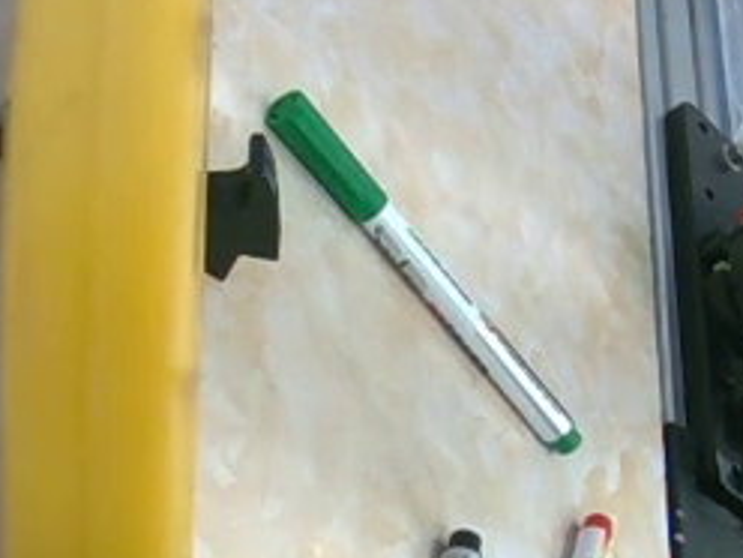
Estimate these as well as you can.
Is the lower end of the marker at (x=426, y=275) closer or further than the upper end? Further
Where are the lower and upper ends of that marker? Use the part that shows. (x=574, y=450) and (x=277, y=100)
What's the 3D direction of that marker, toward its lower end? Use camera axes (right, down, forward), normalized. (0.62, 0.71, 0.33)
